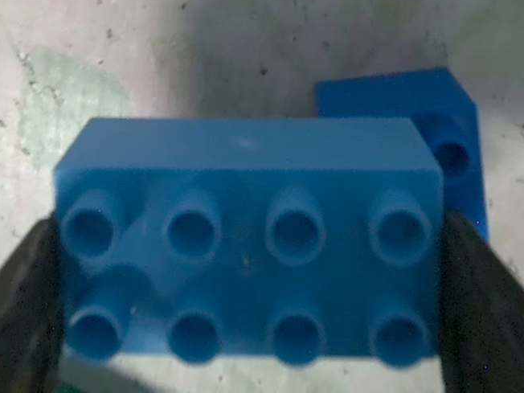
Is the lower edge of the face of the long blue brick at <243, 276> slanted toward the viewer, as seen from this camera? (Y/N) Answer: N
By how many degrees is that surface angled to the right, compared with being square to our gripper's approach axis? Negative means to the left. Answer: 0
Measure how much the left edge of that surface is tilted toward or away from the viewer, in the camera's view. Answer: 0°
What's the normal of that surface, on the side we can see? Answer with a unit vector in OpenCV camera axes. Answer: [0.03, 0.47, -0.88]
